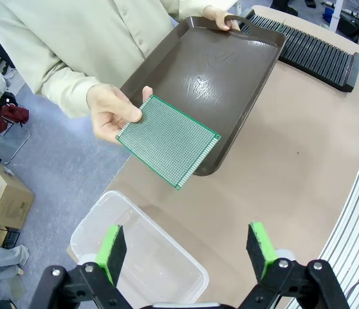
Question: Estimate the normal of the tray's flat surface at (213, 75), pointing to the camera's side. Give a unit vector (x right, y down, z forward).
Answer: (-0.31, -0.36, -0.88)

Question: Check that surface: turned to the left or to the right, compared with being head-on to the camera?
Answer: To the left.

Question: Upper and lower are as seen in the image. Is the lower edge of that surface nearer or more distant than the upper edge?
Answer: Nearer.

